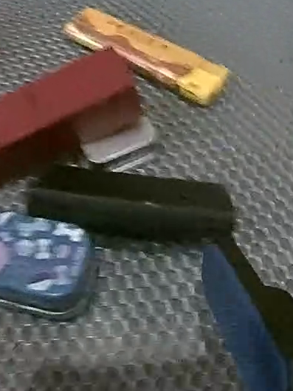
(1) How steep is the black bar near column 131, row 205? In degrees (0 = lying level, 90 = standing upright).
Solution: 4°.
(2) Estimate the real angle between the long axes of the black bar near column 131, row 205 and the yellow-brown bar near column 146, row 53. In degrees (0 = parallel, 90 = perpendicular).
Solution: 30°.
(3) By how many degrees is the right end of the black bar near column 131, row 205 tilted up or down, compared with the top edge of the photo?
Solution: Down by 7°.
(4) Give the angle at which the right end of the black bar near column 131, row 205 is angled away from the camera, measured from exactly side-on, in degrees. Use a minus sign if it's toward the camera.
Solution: 3
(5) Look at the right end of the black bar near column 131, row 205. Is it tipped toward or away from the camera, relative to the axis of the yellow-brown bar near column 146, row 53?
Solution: Away.
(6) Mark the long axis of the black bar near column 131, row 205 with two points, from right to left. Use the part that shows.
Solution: column 236, row 217 and column 26, row 189
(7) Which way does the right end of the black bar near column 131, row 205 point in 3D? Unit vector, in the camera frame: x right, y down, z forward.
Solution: (0.99, 0.13, 0.08)
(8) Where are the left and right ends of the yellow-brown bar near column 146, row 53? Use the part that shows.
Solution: column 68, row 15 and column 223, row 92
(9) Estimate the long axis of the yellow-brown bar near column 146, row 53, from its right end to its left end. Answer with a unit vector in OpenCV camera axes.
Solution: (-0.82, -0.53, 0.21)
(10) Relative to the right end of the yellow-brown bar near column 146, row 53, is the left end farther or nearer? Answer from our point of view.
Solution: Farther.
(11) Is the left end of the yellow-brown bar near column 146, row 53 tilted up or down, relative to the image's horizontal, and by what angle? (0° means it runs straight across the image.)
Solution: Up by 27°.
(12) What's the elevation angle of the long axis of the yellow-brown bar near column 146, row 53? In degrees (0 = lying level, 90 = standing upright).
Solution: 1°.
